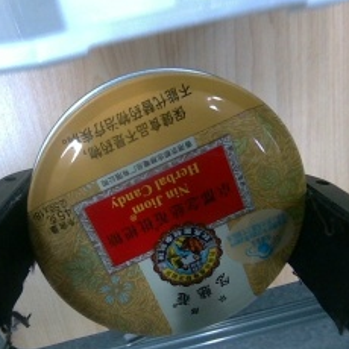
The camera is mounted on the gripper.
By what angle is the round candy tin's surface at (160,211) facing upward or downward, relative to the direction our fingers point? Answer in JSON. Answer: {"direction": "up", "degrees": 3}
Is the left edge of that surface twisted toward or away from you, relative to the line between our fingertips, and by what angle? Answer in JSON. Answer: {"direction": "toward", "degrees": 2}
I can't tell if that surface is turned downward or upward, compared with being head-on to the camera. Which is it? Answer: Down
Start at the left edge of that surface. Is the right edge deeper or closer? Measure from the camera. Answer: Deeper
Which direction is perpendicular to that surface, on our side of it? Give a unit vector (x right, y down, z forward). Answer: [0.18, 0.26, -0.95]
